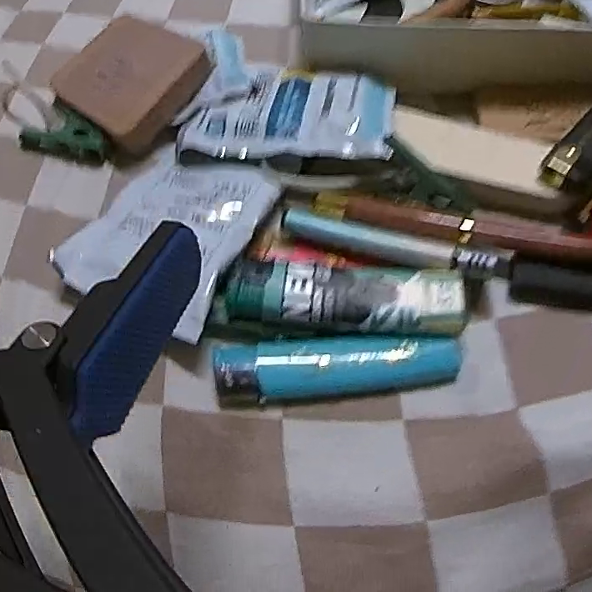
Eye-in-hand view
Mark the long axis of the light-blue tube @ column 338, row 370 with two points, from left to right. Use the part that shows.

column 212, row 374 and column 463, row 356

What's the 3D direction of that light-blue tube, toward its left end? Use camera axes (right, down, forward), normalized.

(-1.00, 0.05, -0.03)

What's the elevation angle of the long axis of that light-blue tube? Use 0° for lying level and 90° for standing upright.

5°

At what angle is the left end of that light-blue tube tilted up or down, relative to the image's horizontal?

4° down

